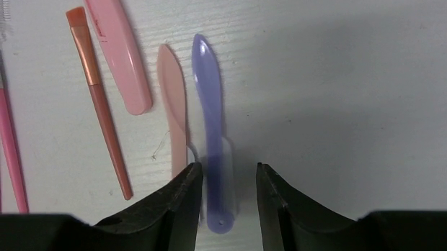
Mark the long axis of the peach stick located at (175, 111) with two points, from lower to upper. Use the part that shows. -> (183, 175) and (167, 44)
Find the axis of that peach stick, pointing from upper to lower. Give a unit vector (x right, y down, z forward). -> [0.08, 0.97, 0.23]
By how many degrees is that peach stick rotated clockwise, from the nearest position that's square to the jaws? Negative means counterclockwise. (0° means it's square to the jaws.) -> -4
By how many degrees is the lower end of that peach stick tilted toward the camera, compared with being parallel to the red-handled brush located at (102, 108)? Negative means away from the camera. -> -2
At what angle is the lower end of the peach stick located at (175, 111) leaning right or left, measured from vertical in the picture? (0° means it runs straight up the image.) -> right by 7°
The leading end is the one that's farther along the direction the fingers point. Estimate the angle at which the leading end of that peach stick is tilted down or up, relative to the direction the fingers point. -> up by 56°
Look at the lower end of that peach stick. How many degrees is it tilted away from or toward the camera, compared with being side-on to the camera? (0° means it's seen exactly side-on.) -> away by 10°
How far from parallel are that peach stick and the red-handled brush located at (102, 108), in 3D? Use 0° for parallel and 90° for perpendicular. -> 7°
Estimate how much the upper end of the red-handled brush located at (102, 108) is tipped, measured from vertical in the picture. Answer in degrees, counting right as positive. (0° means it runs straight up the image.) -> -16
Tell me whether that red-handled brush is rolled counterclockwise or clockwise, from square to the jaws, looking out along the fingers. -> counterclockwise
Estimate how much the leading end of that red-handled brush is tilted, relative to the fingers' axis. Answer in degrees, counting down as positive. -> -55
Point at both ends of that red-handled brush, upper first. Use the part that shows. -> (73, 7) and (129, 199)
